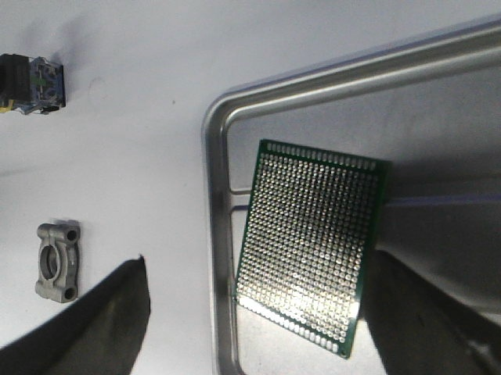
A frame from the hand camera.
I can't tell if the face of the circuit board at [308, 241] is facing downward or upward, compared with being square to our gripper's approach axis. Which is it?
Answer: Up
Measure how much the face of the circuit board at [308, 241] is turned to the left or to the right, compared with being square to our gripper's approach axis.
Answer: Left by 40°
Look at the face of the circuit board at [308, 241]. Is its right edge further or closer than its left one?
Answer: Closer
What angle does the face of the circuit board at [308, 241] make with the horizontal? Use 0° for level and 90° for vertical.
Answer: 2°
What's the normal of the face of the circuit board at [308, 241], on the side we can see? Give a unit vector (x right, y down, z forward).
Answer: (-0.62, 0.00, -0.79)
